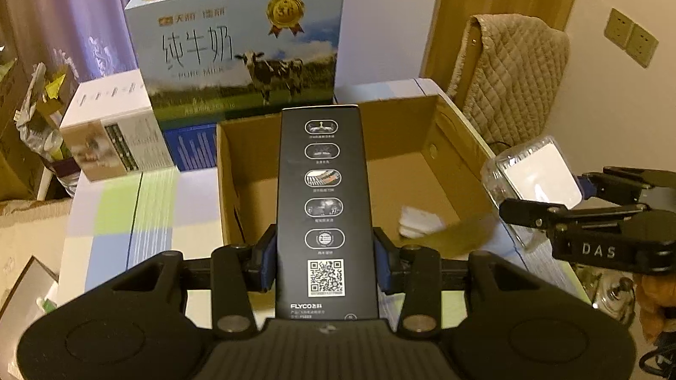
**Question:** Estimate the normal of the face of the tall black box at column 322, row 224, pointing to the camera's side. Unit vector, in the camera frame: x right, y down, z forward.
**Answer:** [0.05, -0.42, -0.91]

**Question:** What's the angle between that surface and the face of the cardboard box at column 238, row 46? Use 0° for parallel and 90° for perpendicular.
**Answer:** 78 degrees

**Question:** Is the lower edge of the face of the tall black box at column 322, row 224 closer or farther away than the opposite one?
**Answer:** closer

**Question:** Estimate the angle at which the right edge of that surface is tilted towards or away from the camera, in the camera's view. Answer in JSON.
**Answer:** {"direction": "none", "degrees": 0}

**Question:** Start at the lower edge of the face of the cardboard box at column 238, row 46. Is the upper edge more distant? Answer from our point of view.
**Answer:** no

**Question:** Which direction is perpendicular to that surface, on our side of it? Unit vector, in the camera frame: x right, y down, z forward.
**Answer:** [0.25, 0.78, -0.58]

